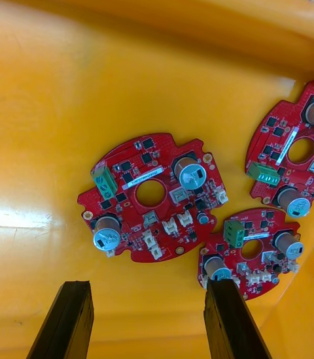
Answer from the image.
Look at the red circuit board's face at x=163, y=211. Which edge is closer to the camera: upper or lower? Upper.
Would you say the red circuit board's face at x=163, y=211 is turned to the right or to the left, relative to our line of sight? Right.
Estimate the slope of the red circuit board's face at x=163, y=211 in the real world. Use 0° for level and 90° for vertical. 8°.
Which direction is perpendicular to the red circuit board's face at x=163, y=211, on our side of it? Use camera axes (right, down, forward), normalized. x=0.15, y=0.39, z=-0.91
